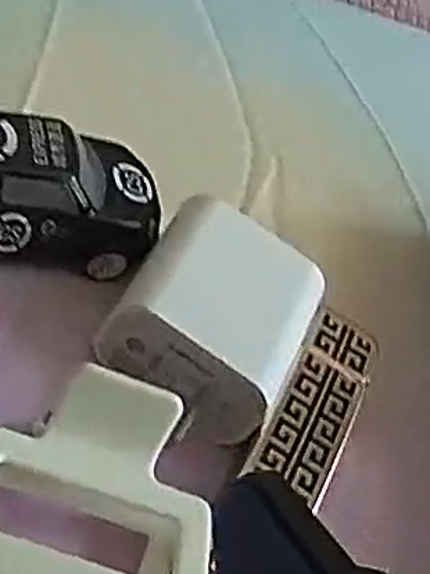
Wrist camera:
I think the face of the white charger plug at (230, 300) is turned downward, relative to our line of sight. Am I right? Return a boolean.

false

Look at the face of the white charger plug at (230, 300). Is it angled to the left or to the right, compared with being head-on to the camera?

right

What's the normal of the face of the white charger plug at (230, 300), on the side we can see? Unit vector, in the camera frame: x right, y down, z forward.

[0.43, -0.54, -0.73]

